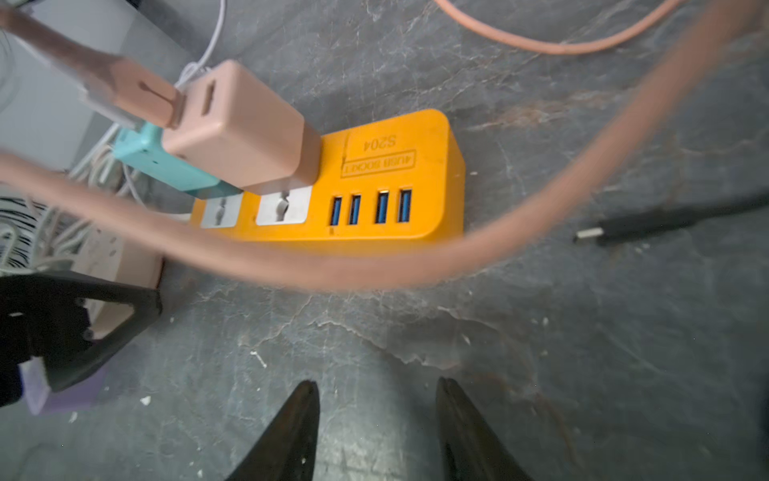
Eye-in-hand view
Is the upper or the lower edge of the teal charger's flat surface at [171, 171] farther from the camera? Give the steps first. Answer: Normal (right, down, forward): x=-0.11, y=0.94, z=-0.31
Result: Lower.
